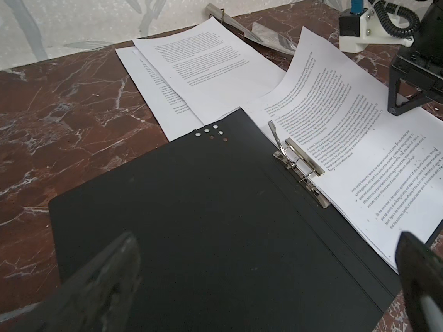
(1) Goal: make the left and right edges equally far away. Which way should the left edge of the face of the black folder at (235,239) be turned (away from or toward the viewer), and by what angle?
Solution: 0°
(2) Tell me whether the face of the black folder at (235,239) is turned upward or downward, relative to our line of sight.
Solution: upward
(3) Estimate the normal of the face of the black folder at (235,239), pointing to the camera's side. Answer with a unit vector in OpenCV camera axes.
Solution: x=-0.04, y=-0.61, z=-0.80
